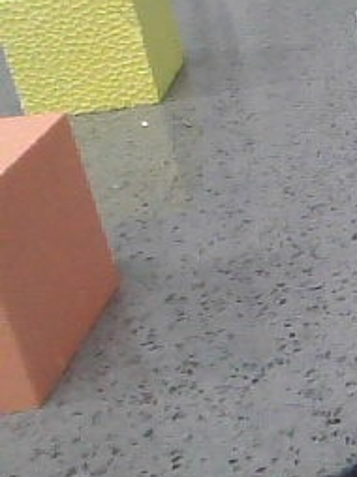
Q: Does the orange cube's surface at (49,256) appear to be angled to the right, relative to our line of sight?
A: Yes
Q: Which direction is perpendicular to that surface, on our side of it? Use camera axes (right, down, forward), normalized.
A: x=0.93, y=-0.07, z=-0.35
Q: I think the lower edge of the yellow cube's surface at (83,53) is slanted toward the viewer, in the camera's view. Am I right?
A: No
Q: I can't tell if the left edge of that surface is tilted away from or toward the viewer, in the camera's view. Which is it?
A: Away from the viewer
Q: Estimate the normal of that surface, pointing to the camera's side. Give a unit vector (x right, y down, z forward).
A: x=-0.13, y=0.50, z=-0.85
